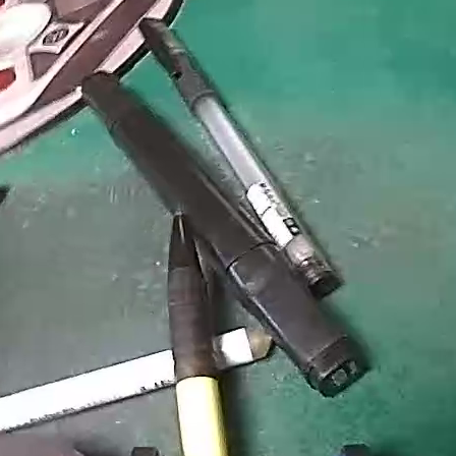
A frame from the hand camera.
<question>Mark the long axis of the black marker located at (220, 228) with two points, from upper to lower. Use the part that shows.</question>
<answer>(90, 74) and (349, 385)</answer>
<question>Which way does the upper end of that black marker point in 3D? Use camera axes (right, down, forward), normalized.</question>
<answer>(-0.49, -0.58, 0.65)</answer>
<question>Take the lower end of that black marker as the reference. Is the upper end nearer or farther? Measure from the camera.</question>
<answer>Farther.</answer>
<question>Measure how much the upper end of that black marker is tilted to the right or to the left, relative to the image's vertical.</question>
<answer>Left by 40 deg.</answer>
